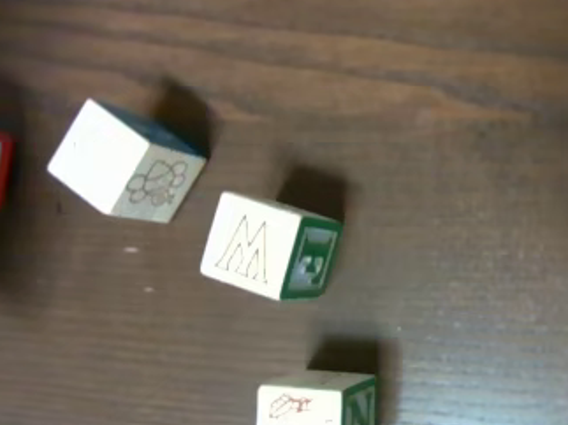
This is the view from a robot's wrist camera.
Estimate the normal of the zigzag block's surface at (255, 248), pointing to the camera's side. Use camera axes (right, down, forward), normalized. [-0.52, -0.11, -0.85]
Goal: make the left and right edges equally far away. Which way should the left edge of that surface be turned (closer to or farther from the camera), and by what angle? turn it 34° closer to the camera
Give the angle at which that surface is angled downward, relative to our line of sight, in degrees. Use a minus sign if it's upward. -3
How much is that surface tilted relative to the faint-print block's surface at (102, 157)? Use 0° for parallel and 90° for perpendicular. 1°
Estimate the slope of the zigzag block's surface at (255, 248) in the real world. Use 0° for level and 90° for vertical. 0°
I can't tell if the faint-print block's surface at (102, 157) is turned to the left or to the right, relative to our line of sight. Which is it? to the left
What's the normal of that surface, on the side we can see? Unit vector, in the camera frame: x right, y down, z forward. [-0.53, -0.10, -0.84]
